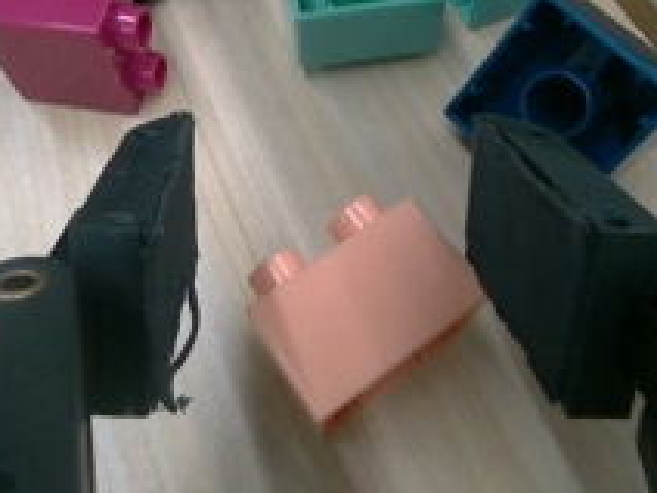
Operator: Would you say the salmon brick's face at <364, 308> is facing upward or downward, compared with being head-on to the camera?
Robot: Upward.
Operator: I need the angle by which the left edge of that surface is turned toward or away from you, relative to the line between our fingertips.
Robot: 4° away from me.
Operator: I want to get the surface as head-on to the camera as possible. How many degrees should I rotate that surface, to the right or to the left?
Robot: Turn it 3° to the left.
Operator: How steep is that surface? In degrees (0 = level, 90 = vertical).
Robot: 1°.
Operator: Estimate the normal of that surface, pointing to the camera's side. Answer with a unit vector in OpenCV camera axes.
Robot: x=0.01, y=-0.32, z=-0.95
